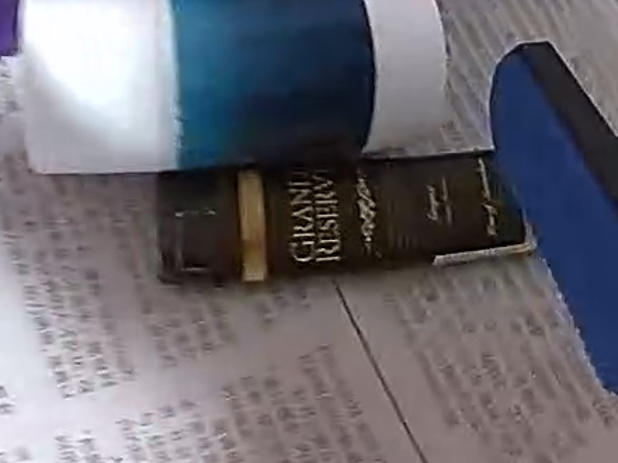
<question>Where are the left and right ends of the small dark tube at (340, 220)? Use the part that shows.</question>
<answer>(156, 231) and (523, 196)</answer>
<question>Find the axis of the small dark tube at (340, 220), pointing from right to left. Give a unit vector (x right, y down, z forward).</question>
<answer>(-0.98, 0.07, -0.20)</answer>
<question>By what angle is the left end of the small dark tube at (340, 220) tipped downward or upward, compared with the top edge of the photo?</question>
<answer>down by 5 deg</answer>
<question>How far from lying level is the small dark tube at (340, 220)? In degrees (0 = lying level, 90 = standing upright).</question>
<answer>1 deg</answer>
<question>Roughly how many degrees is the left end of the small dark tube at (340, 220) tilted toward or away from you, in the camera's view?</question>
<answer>toward by 14 deg</answer>
